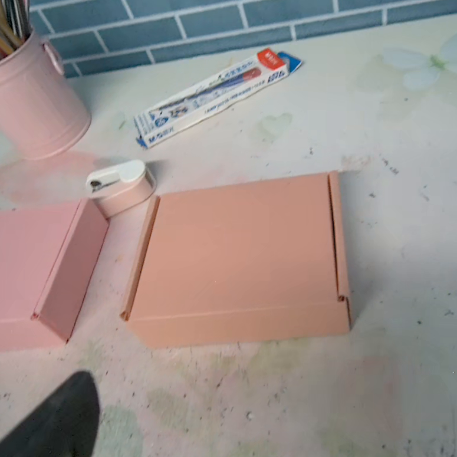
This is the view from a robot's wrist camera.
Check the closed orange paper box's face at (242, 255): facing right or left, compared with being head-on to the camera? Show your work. Normal (right, down, forward): [-0.29, -0.57, -0.77]
Result: left
